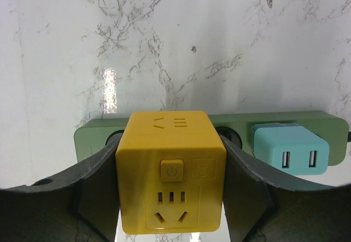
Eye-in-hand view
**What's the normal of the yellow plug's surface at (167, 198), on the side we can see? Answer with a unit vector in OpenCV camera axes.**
[0.05, 0.26, -0.97]

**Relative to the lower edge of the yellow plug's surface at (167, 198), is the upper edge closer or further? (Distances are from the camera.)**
closer

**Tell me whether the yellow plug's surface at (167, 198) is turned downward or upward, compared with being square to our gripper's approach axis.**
up

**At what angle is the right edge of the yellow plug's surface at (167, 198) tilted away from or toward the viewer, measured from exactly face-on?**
2° away

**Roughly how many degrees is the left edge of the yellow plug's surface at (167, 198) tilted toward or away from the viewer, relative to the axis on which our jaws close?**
3° toward

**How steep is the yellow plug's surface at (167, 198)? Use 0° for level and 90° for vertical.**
6°

